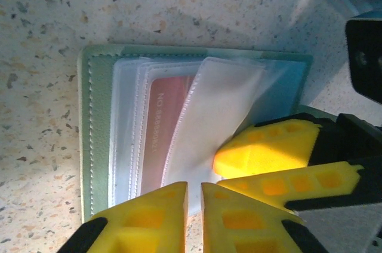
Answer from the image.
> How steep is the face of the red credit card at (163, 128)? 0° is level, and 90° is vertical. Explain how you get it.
Normal (right, down, forward): (0.56, 0.44, -0.70)
Up: (0.59, 0.43, -0.69)
Result: 2°
